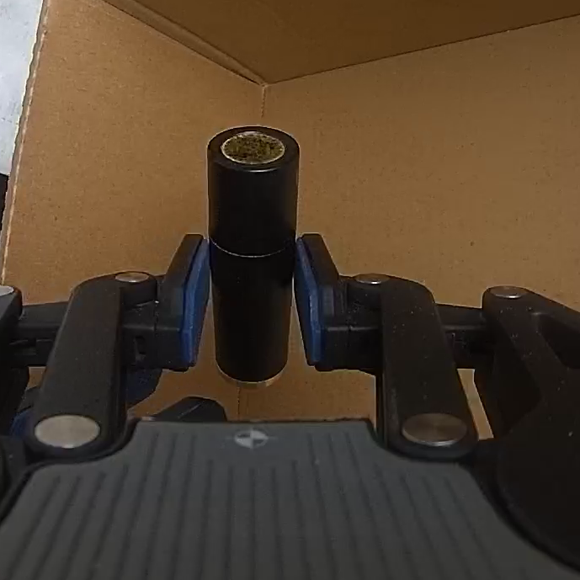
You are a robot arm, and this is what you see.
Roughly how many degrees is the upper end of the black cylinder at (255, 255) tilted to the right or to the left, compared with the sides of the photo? 3° to the right
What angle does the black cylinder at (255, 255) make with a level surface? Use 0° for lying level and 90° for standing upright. 32°
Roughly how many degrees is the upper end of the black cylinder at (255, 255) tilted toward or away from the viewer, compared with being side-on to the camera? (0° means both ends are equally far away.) 38° toward the viewer
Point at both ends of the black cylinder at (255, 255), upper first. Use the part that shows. (261, 127) and (249, 382)
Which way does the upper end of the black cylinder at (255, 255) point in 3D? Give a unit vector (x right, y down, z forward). x=0.07, y=-0.77, z=-0.63
